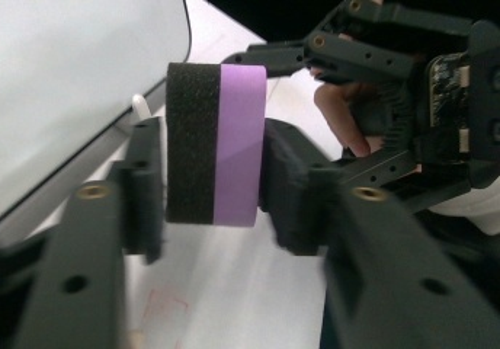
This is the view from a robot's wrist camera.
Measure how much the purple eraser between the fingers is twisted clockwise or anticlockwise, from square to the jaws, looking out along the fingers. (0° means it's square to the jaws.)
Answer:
1° clockwise
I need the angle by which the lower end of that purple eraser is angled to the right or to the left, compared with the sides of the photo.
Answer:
2° left
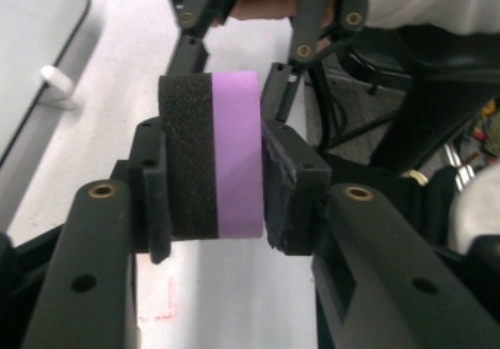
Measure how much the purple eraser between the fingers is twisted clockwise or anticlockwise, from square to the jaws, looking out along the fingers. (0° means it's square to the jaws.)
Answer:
2° anticlockwise
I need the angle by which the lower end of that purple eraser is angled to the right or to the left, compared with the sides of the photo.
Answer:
2° right
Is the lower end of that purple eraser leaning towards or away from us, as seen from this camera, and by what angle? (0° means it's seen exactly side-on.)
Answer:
1° away
